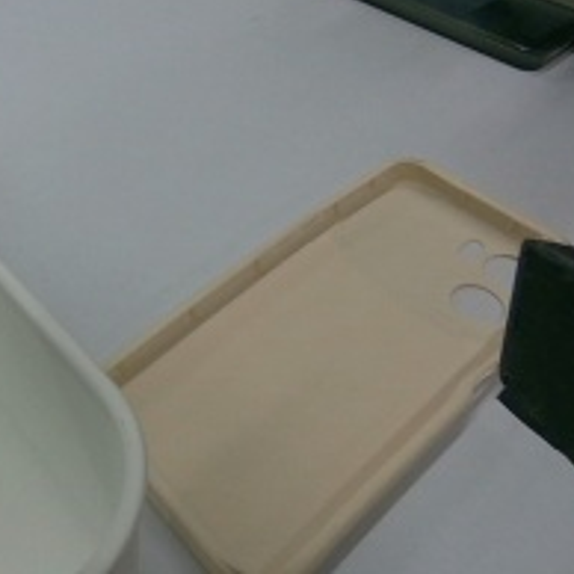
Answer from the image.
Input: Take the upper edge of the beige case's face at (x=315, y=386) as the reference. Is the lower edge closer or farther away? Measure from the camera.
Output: Closer
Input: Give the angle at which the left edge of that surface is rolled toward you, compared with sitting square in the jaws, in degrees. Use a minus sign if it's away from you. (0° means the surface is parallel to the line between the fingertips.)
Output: -2
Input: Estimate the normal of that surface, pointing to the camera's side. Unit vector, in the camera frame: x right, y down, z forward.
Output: (0.12, -0.62, -0.77)
